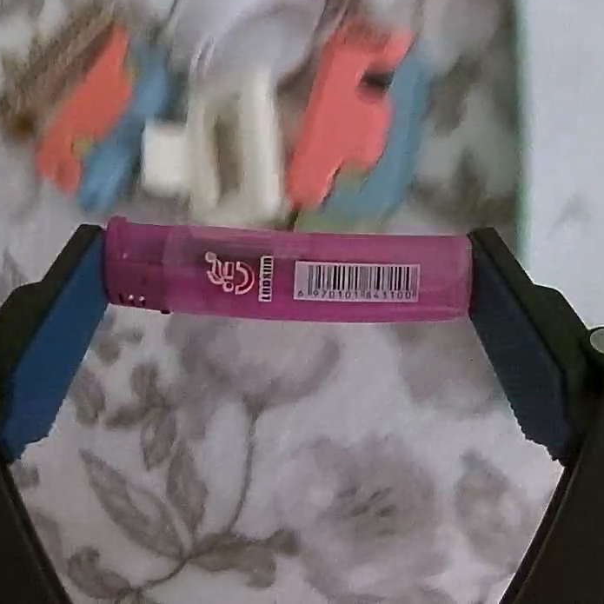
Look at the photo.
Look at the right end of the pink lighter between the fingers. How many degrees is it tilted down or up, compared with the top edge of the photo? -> 2 deg down
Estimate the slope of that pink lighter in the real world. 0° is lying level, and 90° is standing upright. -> 6 deg
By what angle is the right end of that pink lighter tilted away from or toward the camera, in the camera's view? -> 6 deg toward the camera
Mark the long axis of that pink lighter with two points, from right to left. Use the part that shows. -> <471, 277> and <102, 263>
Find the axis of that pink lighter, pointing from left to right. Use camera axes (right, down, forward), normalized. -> [1.00, 0.04, -0.07]
